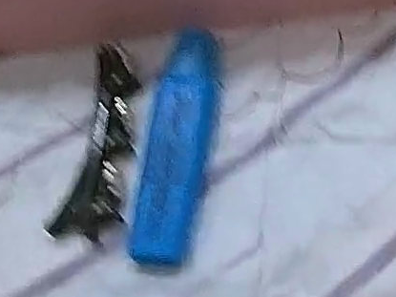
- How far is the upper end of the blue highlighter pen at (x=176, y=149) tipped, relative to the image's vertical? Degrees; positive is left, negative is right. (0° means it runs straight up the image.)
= -10
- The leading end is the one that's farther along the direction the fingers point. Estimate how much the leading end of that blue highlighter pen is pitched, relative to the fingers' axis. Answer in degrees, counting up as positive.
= 34
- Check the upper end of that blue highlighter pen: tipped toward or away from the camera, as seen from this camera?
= Away.
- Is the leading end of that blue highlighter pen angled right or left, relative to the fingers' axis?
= Right.
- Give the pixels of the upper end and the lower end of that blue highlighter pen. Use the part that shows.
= (x=198, y=29) and (x=155, y=267)
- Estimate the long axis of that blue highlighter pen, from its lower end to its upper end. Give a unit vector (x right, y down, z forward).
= [0.14, -0.89, 0.44]
